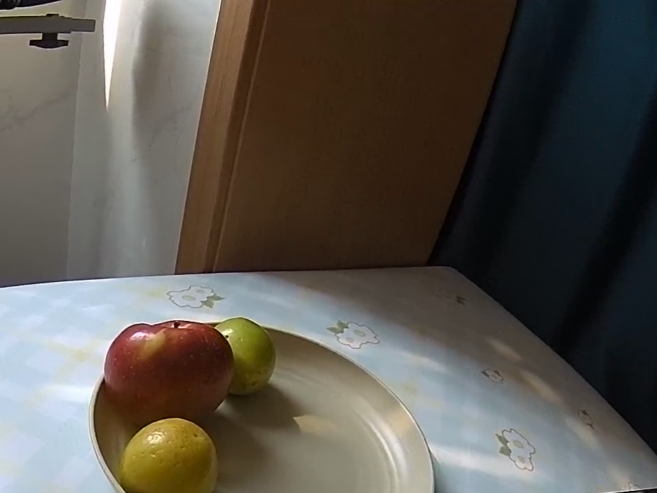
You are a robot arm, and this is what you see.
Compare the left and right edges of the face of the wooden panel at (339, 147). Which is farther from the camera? right
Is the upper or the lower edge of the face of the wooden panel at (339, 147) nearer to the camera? upper
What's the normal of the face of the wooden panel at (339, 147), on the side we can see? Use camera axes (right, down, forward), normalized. (0.56, 0.44, -0.71)
